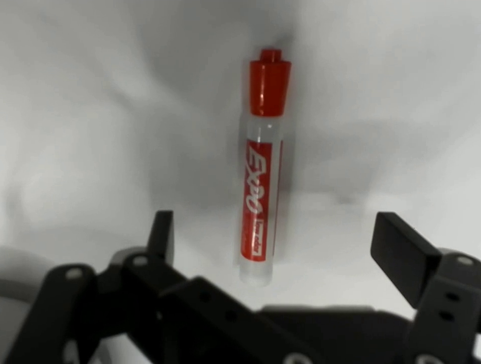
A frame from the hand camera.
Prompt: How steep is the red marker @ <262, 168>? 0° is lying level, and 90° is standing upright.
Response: 6°

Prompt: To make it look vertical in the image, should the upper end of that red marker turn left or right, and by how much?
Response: turn it left by 5°

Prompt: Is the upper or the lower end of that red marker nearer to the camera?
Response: upper

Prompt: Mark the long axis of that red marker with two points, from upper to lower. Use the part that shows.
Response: <272, 49> and <252, 284>

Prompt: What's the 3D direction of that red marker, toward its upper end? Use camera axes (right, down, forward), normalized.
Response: [0.06, -0.95, -0.32]

